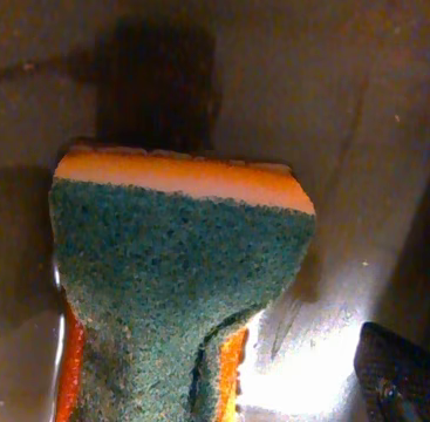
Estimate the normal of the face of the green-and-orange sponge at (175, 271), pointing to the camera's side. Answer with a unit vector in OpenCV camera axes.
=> [0.12, 0.24, -0.96]
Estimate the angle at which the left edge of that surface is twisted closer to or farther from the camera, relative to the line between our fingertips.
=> 0°.
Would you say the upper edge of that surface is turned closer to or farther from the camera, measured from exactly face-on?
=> Closer to the camera.
